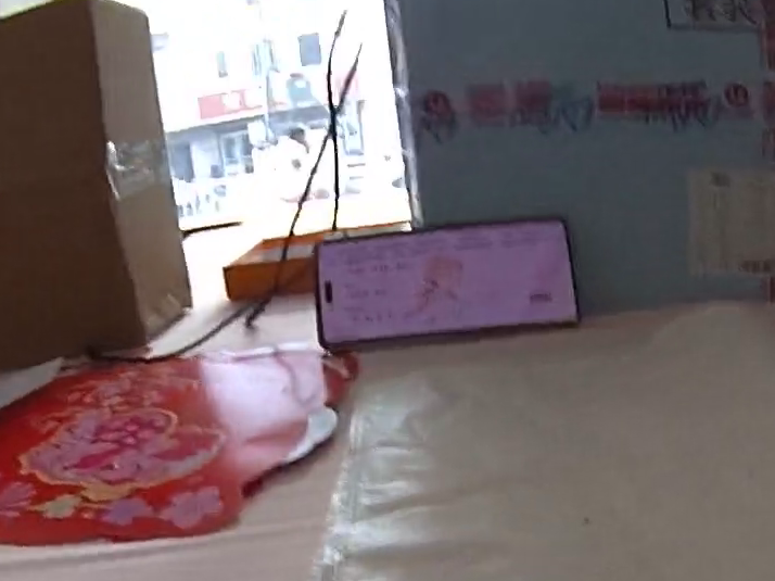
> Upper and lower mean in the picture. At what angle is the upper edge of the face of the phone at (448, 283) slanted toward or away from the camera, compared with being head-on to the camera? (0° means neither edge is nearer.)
18 degrees away from the camera
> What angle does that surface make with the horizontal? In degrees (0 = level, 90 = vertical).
61 degrees
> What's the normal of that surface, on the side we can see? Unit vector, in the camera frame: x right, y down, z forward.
[-0.09, -0.29, -0.95]
